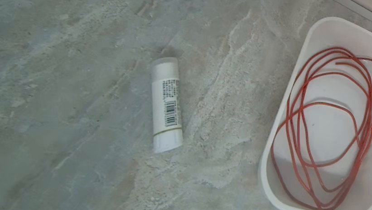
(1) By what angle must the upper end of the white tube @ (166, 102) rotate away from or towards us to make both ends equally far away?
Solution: Turn it 14 degrees towards us.
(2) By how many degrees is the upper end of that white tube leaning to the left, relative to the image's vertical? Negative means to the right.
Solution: 3
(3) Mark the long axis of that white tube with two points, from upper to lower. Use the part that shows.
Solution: (164, 57) and (168, 150)
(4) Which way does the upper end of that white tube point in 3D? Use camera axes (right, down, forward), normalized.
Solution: [-0.15, -0.96, 0.23]
